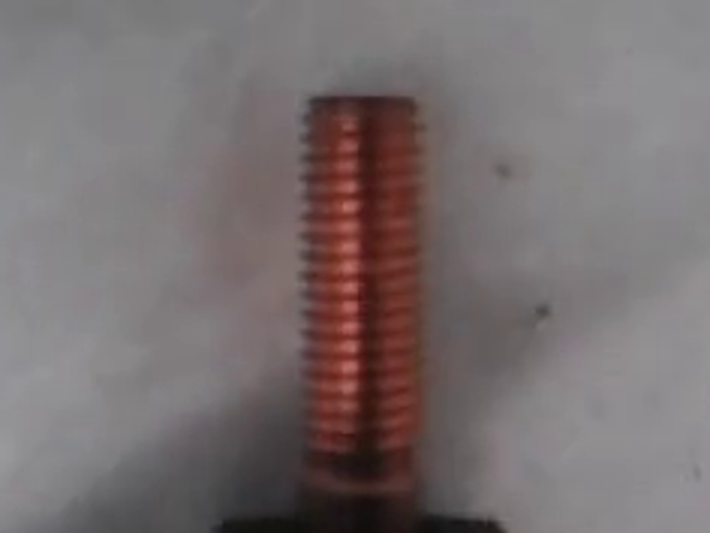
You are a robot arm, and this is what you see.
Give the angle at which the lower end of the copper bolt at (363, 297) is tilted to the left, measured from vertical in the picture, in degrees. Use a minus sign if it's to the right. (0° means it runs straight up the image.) -1
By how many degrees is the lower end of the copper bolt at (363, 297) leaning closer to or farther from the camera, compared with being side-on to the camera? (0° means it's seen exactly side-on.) 4 degrees farther
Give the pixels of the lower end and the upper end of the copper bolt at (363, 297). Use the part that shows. (366, 502) and (360, 97)
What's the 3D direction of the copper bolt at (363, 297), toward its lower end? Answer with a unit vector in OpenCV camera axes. x=0.02, y=1.00, z=0.05
